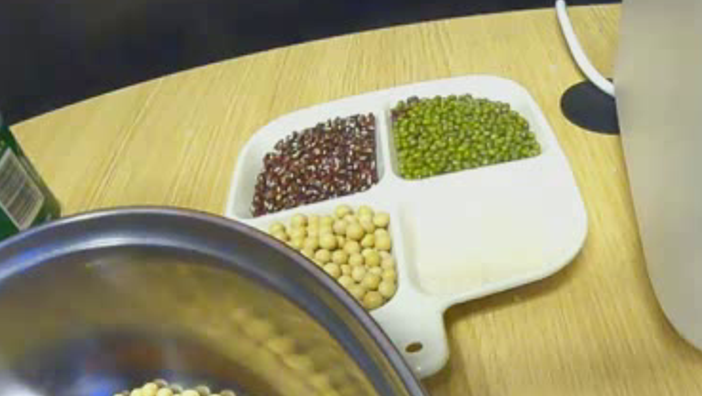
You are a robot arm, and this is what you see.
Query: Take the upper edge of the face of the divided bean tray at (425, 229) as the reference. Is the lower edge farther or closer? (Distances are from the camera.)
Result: Closer.
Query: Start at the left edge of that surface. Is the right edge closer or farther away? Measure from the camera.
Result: Closer.
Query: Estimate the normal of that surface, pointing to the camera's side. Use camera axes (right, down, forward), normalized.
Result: [-0.27, -0.73, -0.62]
